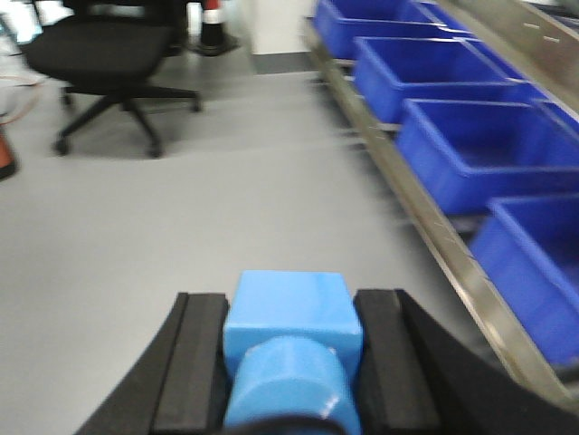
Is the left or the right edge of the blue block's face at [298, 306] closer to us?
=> the left edge
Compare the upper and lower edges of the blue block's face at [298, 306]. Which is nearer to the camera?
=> the lower edge
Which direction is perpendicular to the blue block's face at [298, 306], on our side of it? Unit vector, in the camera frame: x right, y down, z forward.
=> (0.11, -0.89, -0.43)
